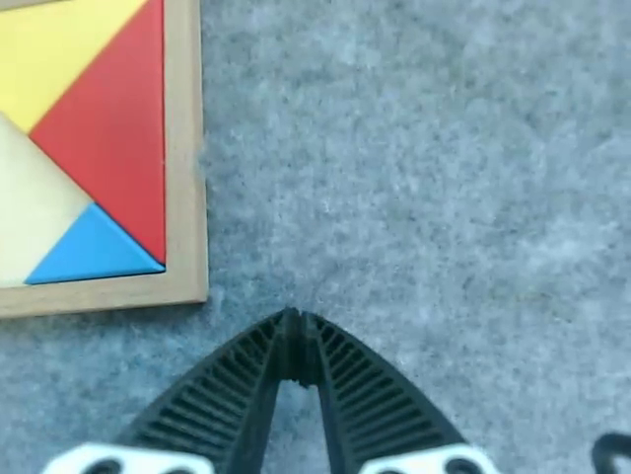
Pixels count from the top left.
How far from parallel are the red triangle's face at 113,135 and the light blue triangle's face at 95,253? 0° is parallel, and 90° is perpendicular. 2°
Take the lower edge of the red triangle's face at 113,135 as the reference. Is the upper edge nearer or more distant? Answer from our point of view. more distant
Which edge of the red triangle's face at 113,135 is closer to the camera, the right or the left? the right edge
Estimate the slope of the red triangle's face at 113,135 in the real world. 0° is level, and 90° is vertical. 1°
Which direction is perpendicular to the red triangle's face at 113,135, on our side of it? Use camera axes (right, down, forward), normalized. (-0.15, -0.14, -0.98)
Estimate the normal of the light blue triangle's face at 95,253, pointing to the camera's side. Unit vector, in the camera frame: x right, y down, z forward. (-0.18, -0.15, -0.97)
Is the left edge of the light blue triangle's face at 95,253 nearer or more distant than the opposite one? more distant
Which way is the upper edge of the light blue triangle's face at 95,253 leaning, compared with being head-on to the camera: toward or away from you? away from me
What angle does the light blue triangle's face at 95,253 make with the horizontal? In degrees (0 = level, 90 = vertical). 2°
